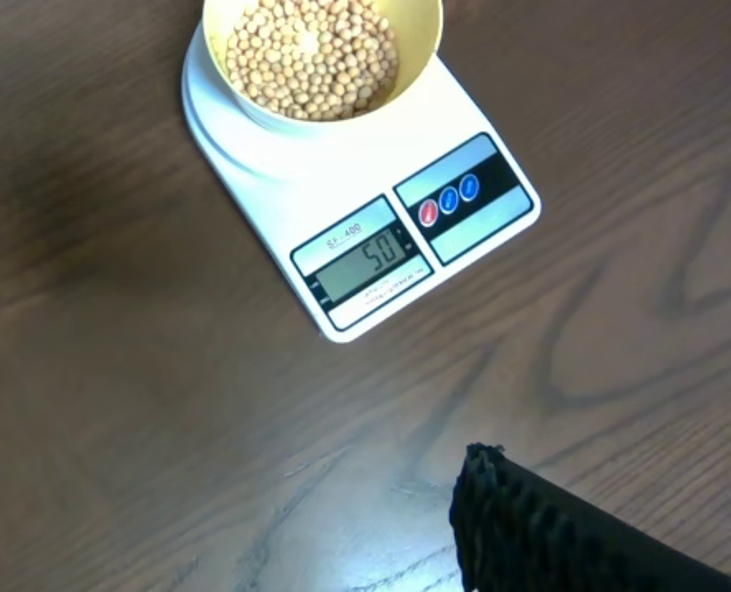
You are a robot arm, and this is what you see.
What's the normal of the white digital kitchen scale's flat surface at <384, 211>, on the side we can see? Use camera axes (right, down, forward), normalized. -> [0.30, -0.08, -0.95]
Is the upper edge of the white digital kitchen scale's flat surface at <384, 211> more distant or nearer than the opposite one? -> More distant.
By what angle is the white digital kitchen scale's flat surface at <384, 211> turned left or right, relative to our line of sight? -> 19 degrees right.
